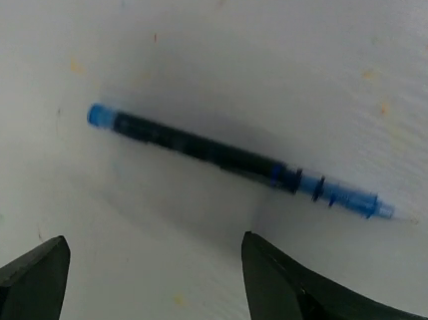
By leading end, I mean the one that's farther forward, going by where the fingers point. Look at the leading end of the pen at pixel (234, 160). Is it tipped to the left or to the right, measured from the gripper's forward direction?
to the left
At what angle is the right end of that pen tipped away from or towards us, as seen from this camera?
towards us by 9°
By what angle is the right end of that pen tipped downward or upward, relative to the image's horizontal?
downward by 19°
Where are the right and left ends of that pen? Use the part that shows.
(393, 213) and (89, 111)
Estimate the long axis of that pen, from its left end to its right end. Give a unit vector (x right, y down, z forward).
x=0.93, y=0.32, z=-0.18
